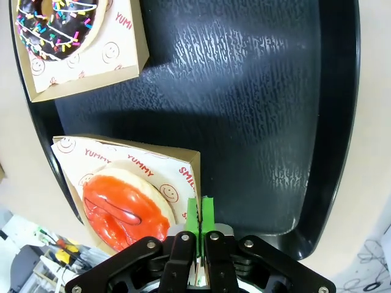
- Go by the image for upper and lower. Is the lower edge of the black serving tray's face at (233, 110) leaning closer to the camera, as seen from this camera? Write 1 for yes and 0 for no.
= 0
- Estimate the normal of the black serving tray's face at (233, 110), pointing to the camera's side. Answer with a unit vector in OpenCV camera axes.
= [-0.25, 0.48, -0.84]
